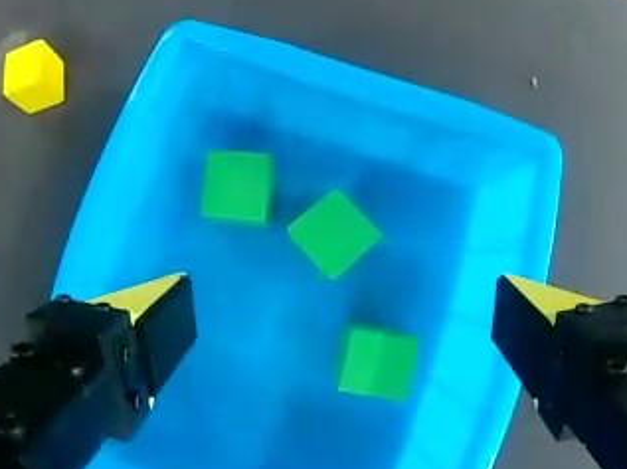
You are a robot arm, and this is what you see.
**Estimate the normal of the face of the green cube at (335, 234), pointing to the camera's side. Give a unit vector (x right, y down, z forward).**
(0.02, -0.11, -0.99)

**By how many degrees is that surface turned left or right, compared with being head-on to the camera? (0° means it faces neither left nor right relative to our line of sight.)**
4 deg right

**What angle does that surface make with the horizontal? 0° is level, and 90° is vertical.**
1 deg

